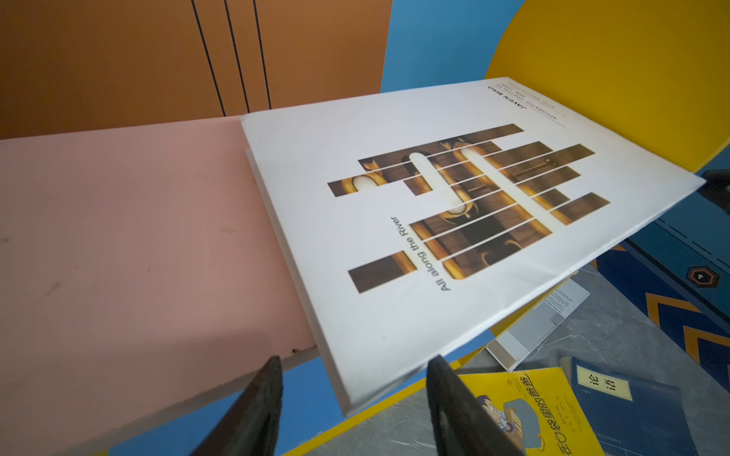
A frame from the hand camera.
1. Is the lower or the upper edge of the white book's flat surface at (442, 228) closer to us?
The lower edge
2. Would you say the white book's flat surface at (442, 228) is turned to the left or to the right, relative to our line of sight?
To the right
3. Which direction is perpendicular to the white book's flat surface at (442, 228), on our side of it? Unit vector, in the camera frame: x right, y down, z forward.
[0.12, -0.65, -0.75]
